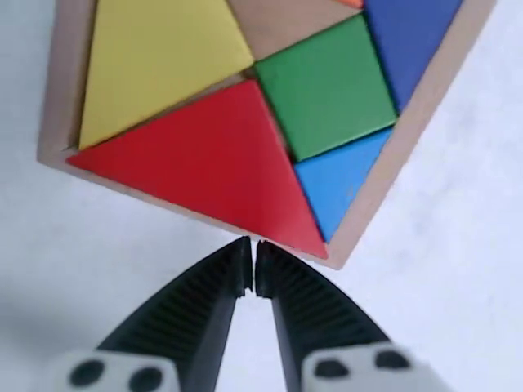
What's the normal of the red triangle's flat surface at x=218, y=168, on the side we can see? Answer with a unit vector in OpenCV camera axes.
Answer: (-0.08, 0.41, -0.91)
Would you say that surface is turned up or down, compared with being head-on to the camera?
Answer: Down.
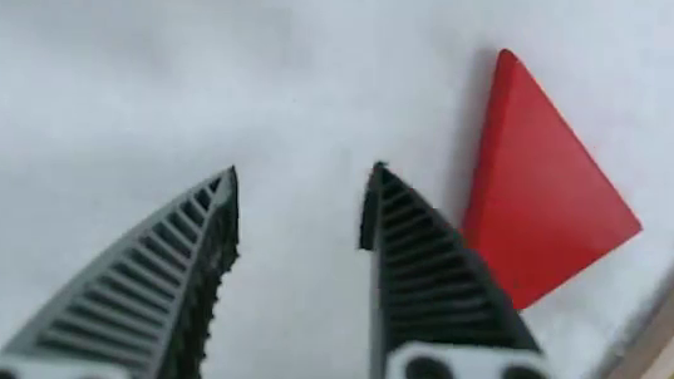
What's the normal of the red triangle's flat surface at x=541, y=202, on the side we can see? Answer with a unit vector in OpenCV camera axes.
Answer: (0.12, 0.46, -0.88)
